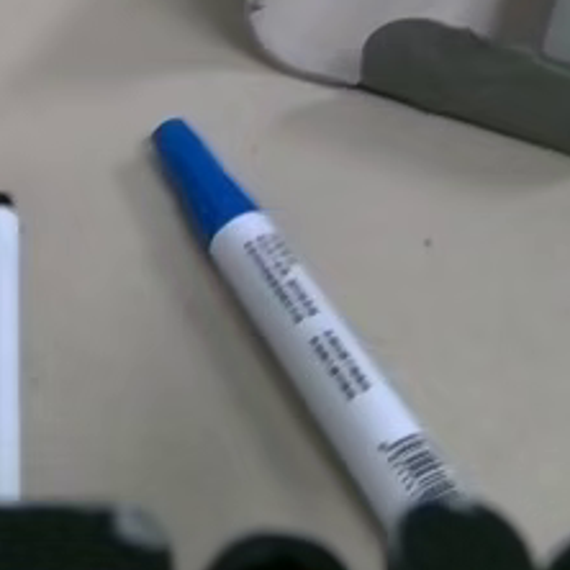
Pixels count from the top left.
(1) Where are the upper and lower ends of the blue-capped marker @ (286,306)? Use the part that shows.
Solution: (164,122) and (426,515)
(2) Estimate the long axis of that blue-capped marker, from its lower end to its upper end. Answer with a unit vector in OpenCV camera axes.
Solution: (-0.51, -0.75, 0.42)
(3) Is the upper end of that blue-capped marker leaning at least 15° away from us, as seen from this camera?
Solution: Yes
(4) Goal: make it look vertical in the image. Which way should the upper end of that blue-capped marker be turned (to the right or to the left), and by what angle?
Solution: Turn it 34° right
